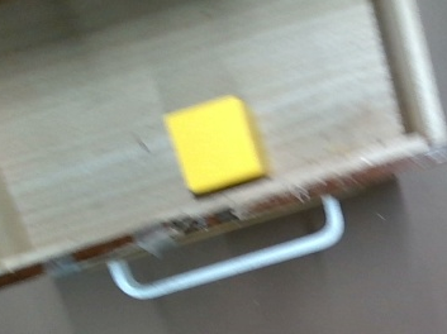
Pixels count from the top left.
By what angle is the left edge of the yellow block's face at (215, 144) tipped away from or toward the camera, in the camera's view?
away from the camera by 18 deg

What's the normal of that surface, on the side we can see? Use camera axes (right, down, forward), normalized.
(-0.29, -0.08, -0.95)

